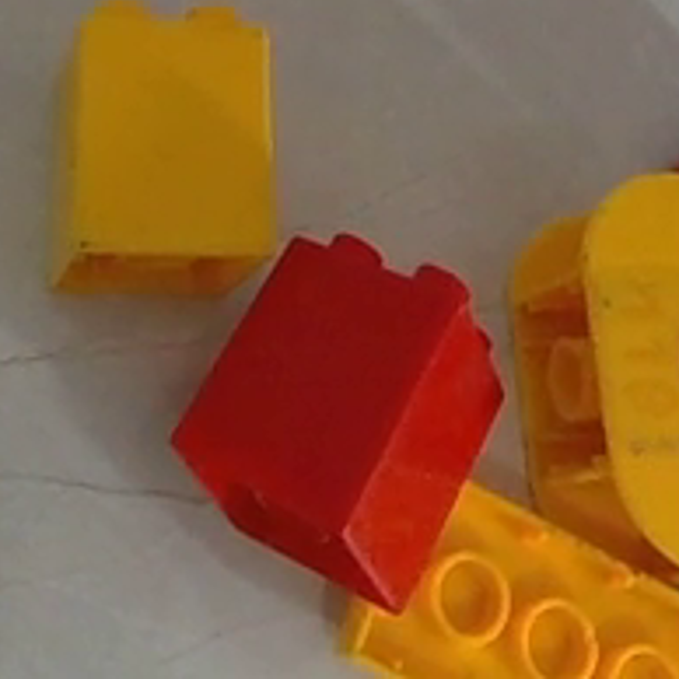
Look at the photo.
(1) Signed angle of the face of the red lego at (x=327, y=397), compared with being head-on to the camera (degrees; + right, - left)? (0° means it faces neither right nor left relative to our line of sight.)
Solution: -12
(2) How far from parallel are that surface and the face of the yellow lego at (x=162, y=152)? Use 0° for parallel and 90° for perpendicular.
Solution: 33°
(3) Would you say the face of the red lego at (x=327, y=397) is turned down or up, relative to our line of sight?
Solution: up
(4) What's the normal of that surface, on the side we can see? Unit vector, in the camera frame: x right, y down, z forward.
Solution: (-0.19, -0.44, -0.88)
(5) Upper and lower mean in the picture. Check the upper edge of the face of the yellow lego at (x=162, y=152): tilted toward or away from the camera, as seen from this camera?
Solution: away from the camera
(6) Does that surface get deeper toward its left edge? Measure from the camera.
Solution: no
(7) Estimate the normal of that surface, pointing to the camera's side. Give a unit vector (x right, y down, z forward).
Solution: (0.30, -0.17, -0.94)
